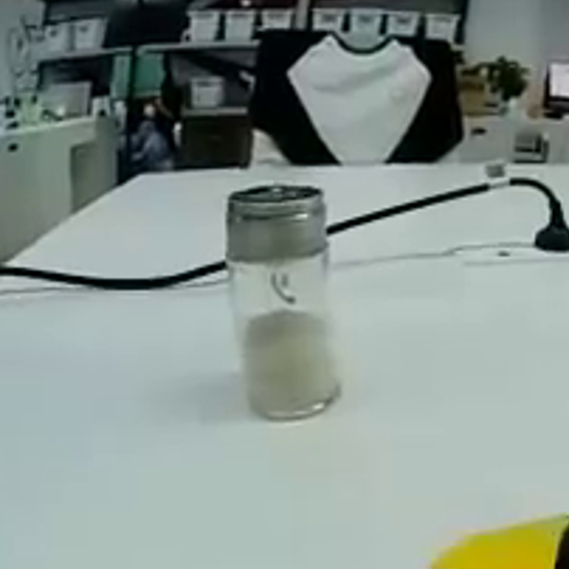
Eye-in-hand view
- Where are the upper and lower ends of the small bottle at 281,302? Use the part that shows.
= 272,186 and 300,417
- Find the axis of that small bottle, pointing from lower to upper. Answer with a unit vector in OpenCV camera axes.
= [-0.11, -0.96, -0.27]
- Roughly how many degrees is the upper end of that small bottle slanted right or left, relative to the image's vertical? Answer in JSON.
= {"direction": "left", "degrees": 7}
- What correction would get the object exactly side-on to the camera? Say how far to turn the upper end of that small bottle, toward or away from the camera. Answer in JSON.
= {"turn": "away", "degrees": 18}
